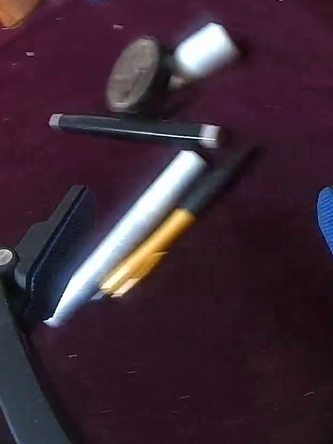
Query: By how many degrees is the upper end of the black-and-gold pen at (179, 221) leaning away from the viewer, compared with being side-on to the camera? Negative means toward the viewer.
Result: -7
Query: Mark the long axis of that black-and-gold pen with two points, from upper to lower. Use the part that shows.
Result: (249, 143) and (106, 295)
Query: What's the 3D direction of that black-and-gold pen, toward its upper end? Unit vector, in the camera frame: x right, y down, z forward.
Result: x=0.67, y=-0.73, z=-0.13
